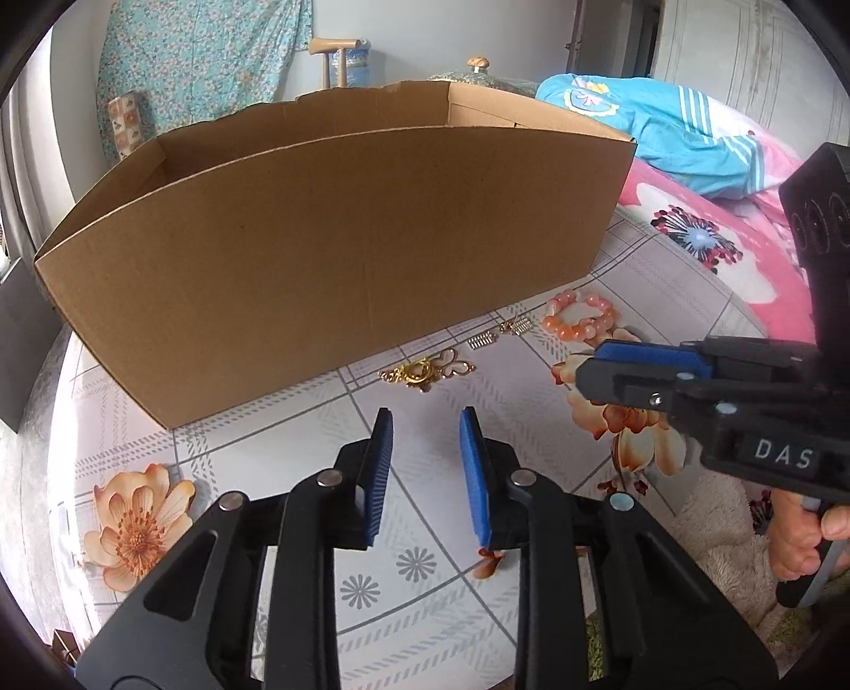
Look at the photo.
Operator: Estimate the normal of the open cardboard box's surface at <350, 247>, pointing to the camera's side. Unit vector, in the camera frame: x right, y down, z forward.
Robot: [0.48, 0.70, -0.53]
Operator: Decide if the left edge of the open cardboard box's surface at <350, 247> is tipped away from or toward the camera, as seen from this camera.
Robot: Toward.
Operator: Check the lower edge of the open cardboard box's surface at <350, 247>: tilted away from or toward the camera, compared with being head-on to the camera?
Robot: Away.
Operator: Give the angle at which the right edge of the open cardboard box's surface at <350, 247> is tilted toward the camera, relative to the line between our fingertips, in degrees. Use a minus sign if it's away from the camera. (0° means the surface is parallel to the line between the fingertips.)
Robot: -29
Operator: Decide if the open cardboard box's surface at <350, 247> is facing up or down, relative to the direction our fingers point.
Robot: Down.
